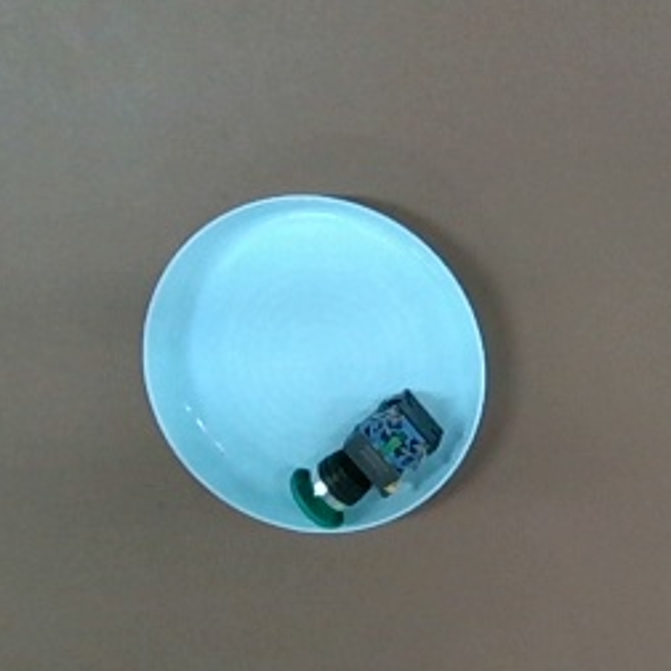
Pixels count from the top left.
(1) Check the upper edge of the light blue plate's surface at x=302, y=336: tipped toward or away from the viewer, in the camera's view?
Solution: Toward.
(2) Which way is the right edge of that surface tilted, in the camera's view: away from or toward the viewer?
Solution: Toward.
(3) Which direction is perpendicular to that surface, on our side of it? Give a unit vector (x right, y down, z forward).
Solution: x=-0.31, y=0.23, z=-0.92
